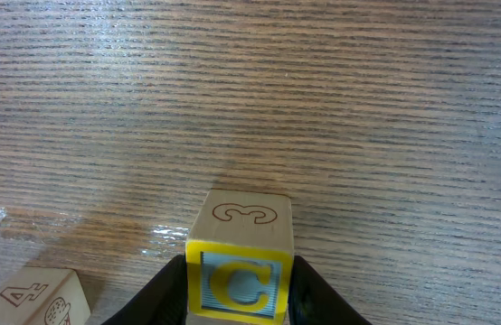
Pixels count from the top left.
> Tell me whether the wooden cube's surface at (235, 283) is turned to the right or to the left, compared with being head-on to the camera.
left
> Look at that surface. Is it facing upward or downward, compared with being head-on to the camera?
down
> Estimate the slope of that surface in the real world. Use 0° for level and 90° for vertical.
2 degrees
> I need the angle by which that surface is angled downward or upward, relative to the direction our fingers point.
3 degrees up
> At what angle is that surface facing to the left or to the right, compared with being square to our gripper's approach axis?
8 degrees left
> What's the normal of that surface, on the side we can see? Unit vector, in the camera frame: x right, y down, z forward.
x=-0.10, y=0.36, z=-0.93
